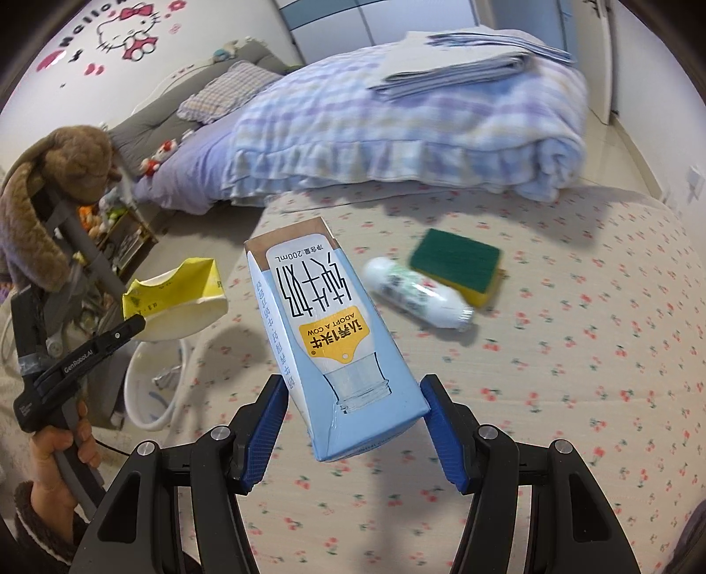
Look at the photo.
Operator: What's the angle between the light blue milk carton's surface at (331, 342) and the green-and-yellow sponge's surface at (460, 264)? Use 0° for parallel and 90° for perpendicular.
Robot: 22 deg
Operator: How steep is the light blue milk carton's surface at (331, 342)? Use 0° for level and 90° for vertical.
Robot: 22 deg
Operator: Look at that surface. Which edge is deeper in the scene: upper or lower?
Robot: the upper edge
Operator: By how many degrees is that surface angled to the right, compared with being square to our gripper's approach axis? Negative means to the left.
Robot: 6
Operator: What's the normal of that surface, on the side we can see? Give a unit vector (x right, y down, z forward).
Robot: (0.08, -0.51, -0.86)
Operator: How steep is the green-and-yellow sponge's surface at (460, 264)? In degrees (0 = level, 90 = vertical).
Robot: 1 deg
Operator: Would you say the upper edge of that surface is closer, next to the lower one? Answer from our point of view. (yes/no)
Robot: no
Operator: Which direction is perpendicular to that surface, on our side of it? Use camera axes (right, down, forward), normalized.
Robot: (-0.29, -0.55, -0.78)
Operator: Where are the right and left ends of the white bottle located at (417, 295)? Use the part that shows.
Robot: (470, 323) and (364, 267)
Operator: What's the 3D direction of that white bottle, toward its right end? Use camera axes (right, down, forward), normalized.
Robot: (0.74, 0.41, -0.54)
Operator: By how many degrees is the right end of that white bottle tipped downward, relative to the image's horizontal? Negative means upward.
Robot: 28
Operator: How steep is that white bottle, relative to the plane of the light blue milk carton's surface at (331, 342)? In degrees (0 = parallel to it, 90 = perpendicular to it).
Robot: 18 deg
